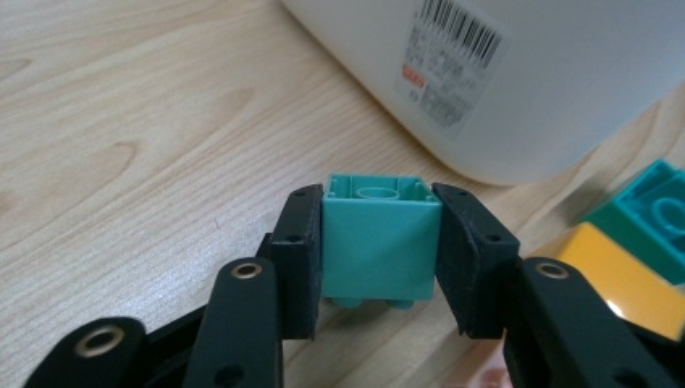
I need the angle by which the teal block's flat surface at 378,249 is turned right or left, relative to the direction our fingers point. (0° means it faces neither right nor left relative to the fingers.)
0 deg
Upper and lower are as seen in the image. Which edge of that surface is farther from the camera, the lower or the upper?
lower
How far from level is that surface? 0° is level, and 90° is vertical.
36 deg
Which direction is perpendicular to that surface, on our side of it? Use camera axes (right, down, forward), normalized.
[0.00, 0.14, -0.99]
